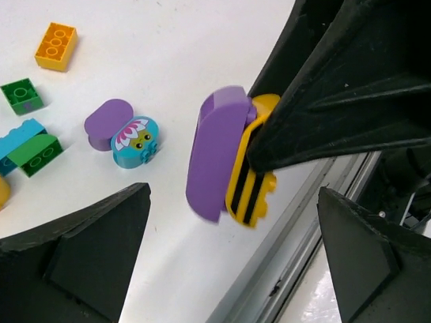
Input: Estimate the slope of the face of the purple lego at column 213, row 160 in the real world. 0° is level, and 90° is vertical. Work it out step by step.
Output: Normal (right, down, forward): (-0.03, 0.42, -0.91)
Up: (0.20, -0.42, -0.89)
Result: 51°.
